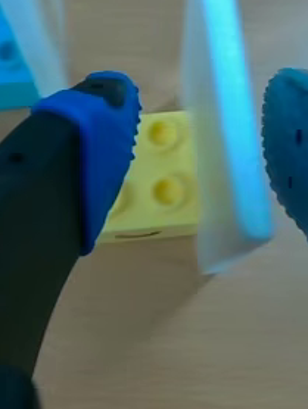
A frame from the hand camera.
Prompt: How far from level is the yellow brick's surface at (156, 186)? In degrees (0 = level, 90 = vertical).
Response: 1°

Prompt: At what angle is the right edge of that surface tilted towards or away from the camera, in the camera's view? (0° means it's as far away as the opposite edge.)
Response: away by 2°

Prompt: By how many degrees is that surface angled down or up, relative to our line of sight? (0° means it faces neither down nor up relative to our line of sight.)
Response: up by 11°

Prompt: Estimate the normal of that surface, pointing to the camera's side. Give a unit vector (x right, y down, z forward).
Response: x=0.02, y=-0.17, z=-0.99

